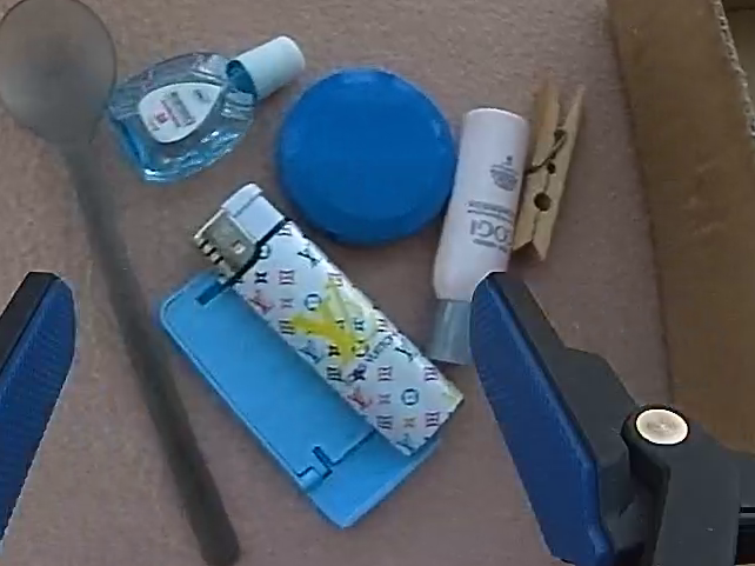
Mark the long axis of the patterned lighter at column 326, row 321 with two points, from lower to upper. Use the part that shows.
column 438, row 431 and column 217, row 208

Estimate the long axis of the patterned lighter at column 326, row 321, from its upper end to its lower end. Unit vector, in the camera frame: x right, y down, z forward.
(0.70, 0.71, 0.09)

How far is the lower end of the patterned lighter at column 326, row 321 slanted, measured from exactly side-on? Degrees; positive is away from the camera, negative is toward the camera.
5

